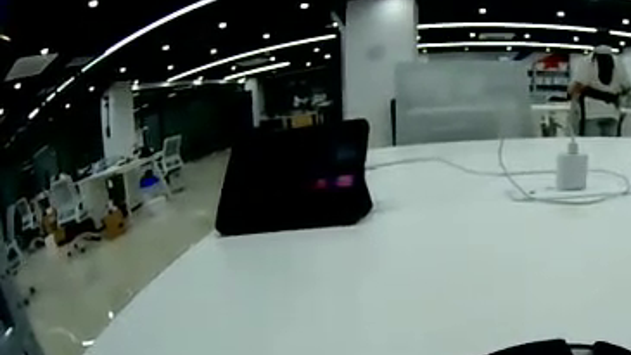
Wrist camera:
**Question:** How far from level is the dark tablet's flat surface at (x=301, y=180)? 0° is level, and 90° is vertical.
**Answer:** 59 degrees.

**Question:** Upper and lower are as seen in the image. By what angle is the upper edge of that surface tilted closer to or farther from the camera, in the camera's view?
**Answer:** 20 degrees farther.

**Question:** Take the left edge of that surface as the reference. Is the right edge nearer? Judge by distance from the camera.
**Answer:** Yes.

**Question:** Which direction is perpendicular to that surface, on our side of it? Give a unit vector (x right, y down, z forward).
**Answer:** [-0.34, -0.32, -0.88]

